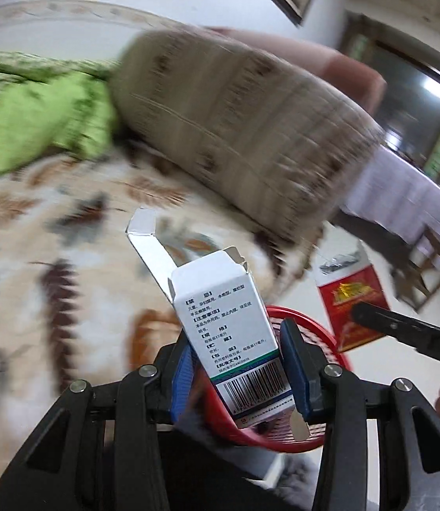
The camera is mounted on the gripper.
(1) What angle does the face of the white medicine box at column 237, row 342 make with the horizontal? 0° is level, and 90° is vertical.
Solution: 48 deg
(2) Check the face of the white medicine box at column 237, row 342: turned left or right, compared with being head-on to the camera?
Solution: Right
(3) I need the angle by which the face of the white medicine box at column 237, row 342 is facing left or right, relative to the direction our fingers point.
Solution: Right by 12 deg
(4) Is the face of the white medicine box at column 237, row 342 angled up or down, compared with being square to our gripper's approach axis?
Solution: Up
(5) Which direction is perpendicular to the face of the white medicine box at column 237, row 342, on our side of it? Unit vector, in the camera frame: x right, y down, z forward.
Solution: x=0.12, y=-0.05, z=-0.99
